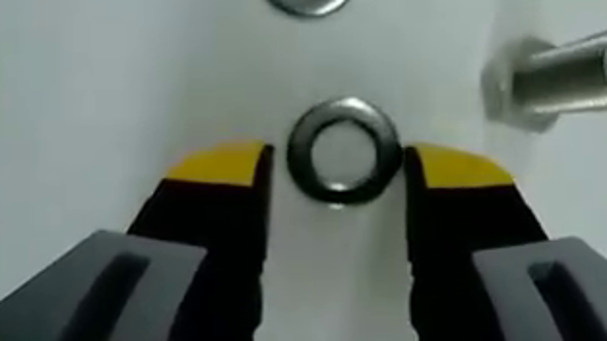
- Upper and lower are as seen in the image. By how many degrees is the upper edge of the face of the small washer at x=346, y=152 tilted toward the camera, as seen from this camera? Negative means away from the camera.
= 7
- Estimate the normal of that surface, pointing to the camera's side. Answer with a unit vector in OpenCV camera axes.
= (-0.07, 0.16, -0.98)
